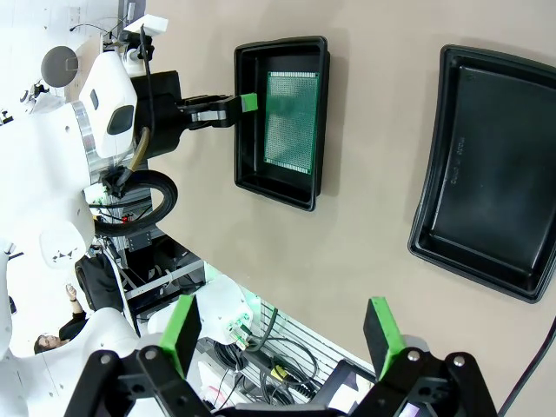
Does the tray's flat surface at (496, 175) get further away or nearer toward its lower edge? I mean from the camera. Further away
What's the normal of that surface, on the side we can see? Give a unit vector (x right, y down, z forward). x=-0.66, y=0.25, z=-0.71
